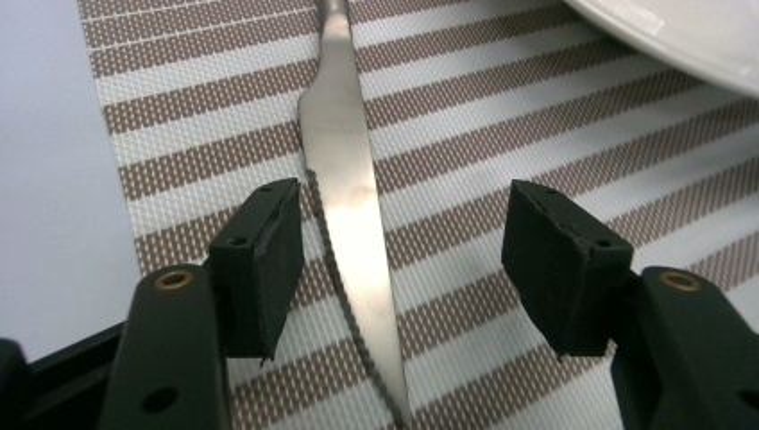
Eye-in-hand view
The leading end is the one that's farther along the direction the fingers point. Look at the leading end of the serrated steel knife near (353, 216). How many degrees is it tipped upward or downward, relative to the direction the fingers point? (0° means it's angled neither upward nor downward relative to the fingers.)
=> 52 degrees up.
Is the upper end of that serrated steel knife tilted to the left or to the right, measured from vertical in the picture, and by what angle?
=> 11 degrees left.
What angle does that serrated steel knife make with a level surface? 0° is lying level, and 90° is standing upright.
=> 0 degrees.
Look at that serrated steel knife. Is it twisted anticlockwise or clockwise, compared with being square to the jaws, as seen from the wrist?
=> Anticlockwise.
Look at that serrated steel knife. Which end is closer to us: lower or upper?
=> Lower.
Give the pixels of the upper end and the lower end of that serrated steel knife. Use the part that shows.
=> (313, 1) and (393, 428)
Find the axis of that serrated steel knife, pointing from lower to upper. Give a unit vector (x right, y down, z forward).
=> [-0.20, -0.92, 0.35]
